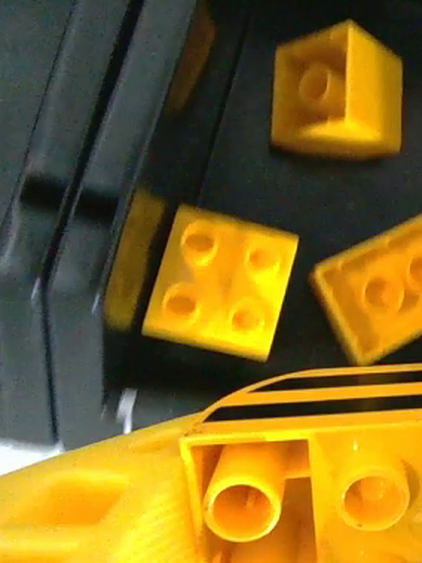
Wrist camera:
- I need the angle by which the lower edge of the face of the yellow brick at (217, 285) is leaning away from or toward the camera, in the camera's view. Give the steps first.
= Normal (right, down, forward): [-0.06, -0.04, -1.00]
Result: toward the camera by 2°
